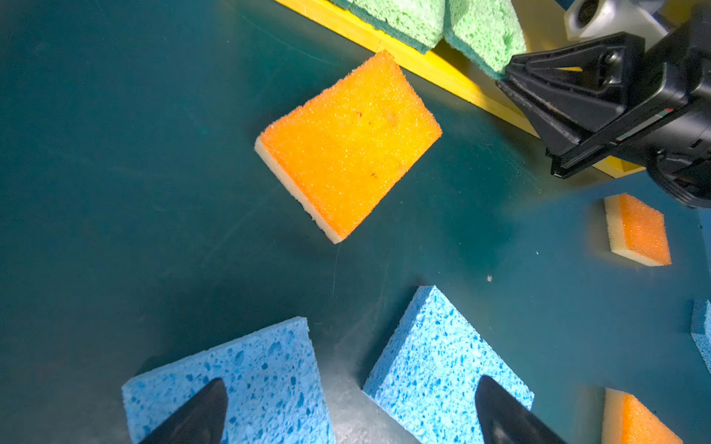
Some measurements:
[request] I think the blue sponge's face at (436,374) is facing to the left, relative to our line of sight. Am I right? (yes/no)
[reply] No.
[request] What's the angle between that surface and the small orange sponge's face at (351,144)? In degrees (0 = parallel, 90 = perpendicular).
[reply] 1°.
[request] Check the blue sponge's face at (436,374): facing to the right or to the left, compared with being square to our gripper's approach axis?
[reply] Right.
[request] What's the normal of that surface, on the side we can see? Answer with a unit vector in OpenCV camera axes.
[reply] [0.43, -0.21, -0.88]
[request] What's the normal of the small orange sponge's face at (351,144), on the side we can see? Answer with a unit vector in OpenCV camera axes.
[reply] [0.43, -0.19, -0.88]
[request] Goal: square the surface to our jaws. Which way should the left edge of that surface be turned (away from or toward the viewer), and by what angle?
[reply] Turn it away from the viewer by 24°.
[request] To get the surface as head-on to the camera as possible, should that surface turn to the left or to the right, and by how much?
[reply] Turn it left by 27°.
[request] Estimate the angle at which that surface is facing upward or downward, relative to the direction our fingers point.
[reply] Up by 35°.
